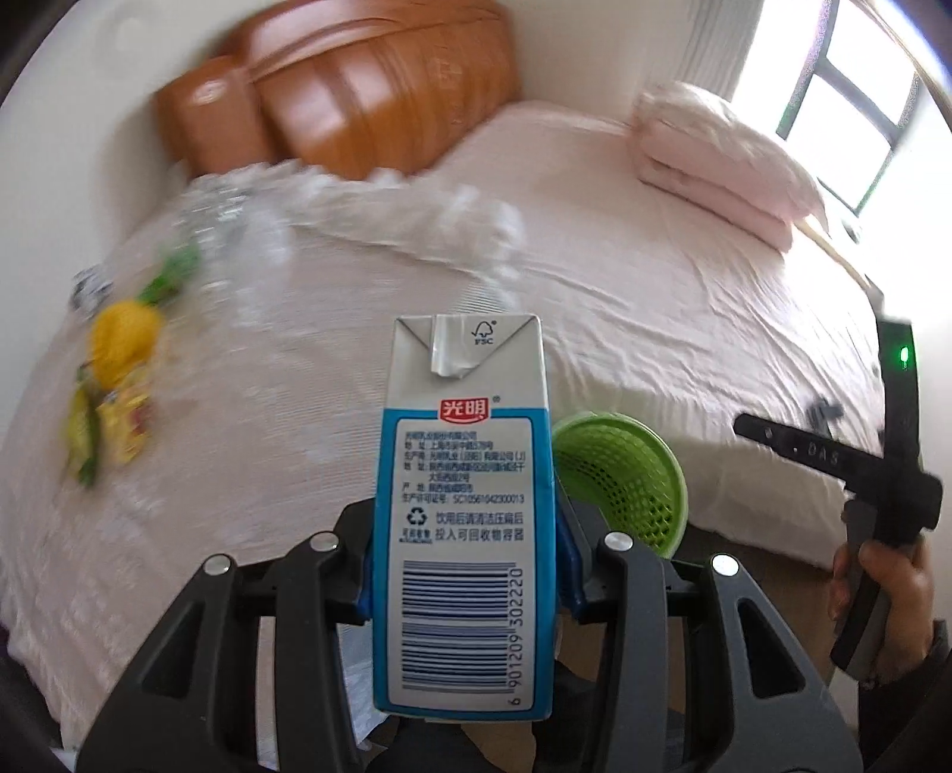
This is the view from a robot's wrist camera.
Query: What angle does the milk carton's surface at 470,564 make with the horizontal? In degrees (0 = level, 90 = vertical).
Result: 4°
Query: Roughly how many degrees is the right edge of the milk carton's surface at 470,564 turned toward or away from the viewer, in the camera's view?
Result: toward the viewer by 2°
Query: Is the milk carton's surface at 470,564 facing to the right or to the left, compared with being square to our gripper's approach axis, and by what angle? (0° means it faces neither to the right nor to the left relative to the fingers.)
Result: to the left by 4°
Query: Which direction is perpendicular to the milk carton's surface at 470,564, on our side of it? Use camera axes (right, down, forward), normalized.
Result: (-0.02, -0.44, -0.90)
